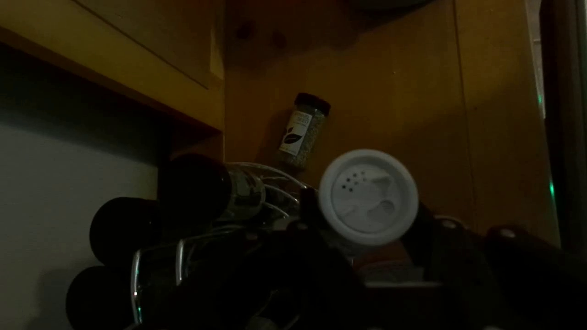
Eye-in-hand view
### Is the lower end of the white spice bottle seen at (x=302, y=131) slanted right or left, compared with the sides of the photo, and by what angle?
20 deg left.

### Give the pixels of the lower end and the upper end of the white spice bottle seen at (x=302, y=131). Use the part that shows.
(x=289, y=166) and (x=315, y=95)

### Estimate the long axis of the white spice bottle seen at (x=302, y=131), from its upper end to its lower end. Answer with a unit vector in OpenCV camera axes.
x=-0.33, y=0.94, z=-0.06

